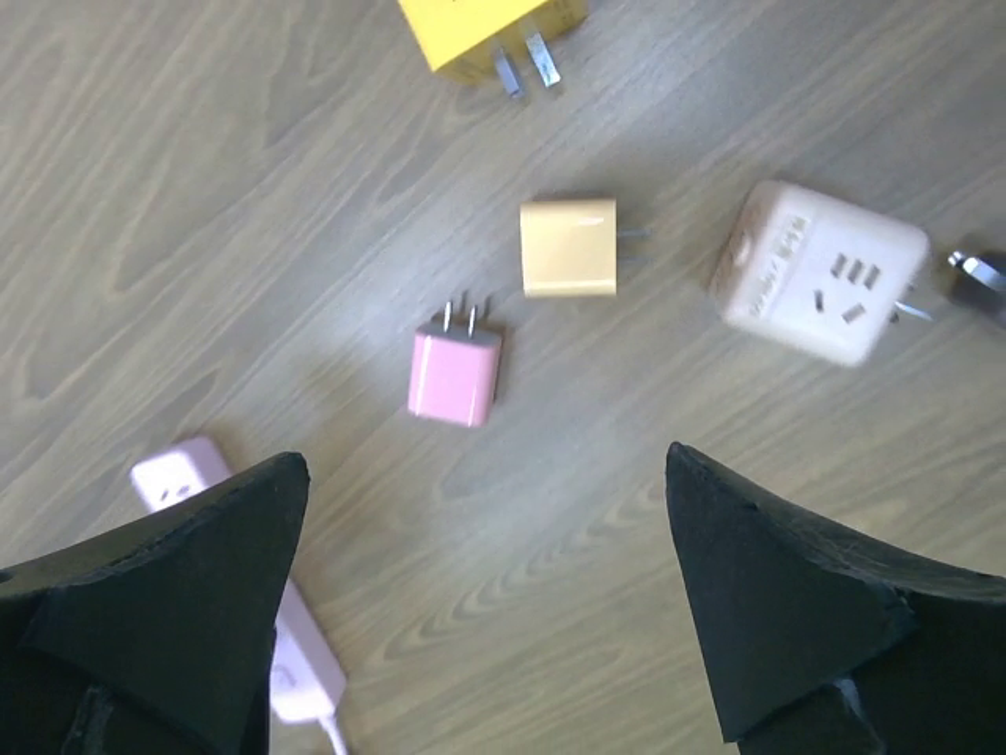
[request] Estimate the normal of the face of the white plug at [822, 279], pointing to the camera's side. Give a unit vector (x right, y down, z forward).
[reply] [-0.25, 0.32, -0.91]
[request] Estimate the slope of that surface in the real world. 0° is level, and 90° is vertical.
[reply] 5°
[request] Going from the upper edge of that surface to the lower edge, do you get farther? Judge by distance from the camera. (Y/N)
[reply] Y
